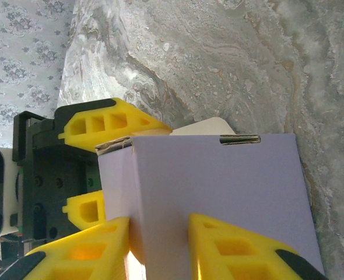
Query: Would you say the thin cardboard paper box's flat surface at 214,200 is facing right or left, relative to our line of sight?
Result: right
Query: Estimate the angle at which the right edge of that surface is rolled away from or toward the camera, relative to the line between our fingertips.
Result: 36° away
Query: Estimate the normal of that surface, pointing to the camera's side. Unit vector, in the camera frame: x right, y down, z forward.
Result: [0.63, -0.18, -0.76]
